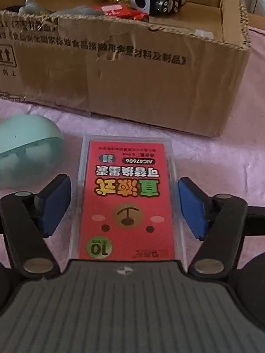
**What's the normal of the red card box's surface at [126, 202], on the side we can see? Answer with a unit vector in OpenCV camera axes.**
[0.02, -0.53, -0.85]

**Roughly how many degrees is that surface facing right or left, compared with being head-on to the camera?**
0°

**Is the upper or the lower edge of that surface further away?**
the upper edge

